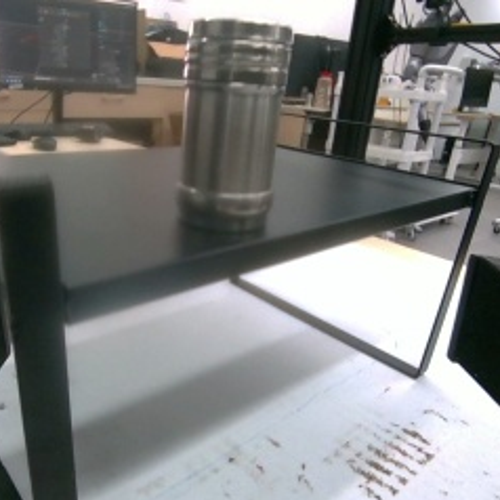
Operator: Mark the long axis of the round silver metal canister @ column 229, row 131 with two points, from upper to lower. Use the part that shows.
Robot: column 240, row 20 and column 220, row 230
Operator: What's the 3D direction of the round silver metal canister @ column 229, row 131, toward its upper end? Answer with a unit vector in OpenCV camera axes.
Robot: x=0.11, y=-0.93, z=-0.35
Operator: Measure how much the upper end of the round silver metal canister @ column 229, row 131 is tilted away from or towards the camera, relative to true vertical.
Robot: towards the camera by 1 degree
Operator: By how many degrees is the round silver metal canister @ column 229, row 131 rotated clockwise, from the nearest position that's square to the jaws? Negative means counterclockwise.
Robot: 3
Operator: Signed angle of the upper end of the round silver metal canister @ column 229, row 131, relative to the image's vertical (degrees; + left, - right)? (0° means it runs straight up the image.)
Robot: -5
